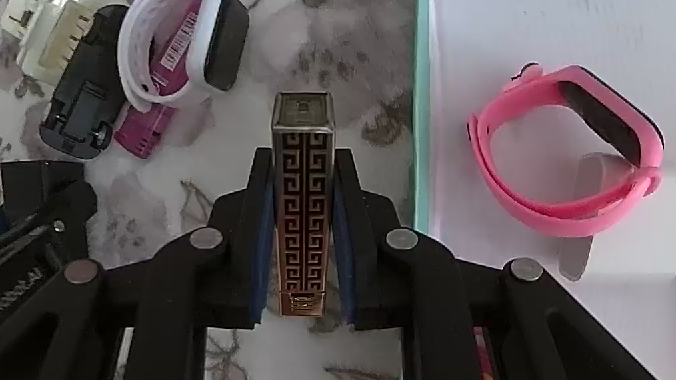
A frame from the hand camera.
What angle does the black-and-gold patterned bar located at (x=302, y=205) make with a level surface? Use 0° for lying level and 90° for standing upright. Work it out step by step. Ends: lower (x=300, y=317); upper (x=303, y=92)
Axis, upper to lower (right, down, forward): (-0.04, 0.83, 0.56)
Up: (-0.19, 0.03, -0.98)
Result: 31 degrees
